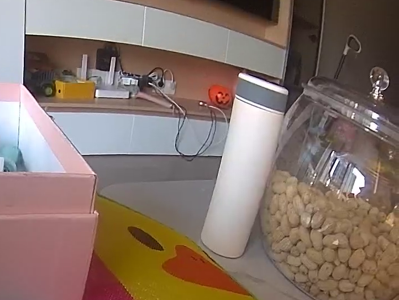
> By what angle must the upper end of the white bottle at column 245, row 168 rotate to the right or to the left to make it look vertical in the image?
turn it left by 14 degrees
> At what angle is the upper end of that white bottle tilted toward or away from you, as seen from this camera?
toward by 16 degrees
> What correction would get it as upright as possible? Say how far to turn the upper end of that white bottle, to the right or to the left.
turn it right by 1 degree
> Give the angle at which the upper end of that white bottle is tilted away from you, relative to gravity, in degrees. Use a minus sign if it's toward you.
0
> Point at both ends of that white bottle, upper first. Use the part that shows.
column 263, row 79 and column 219, row 255
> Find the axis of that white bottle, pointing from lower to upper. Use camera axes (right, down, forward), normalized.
x=0.23, y=-0.94, z=-0.26
